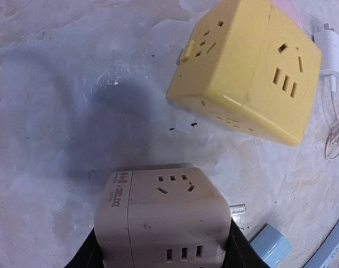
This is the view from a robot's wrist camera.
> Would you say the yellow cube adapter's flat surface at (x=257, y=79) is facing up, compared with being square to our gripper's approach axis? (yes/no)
yes
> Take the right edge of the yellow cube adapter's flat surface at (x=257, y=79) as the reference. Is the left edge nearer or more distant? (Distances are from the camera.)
nearer
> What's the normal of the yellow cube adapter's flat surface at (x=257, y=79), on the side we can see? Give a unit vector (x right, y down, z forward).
x=0.25, y=0.17, z=-0.95
